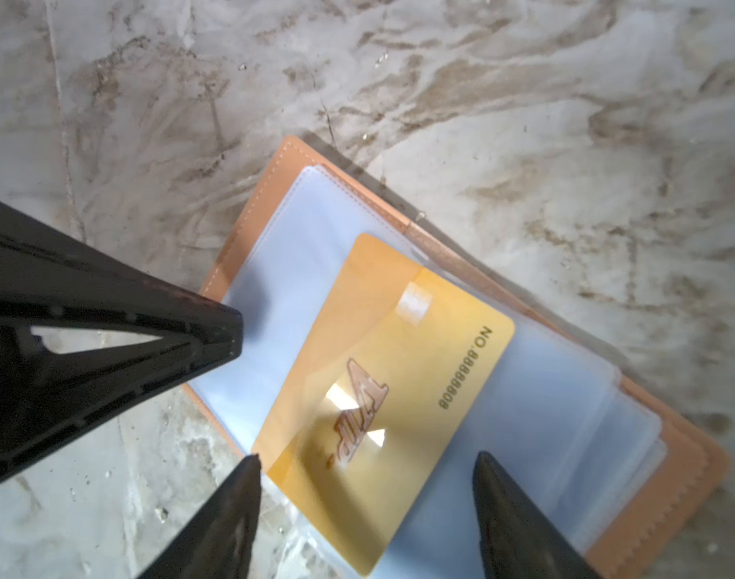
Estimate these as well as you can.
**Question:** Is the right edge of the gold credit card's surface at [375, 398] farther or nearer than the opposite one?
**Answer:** Nearer.

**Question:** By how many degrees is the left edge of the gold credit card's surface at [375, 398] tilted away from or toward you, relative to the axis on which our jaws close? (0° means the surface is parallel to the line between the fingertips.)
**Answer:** 22° away.

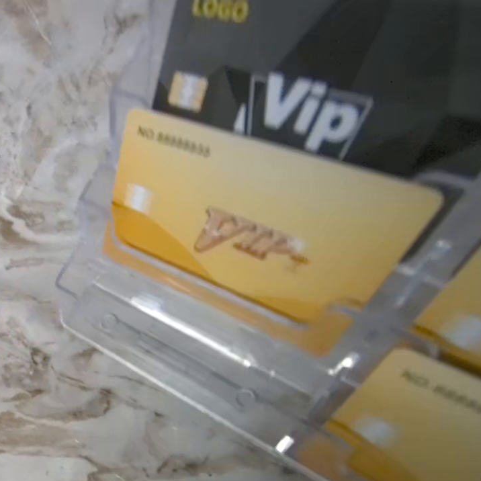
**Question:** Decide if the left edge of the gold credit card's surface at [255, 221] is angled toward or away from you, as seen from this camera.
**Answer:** Away.

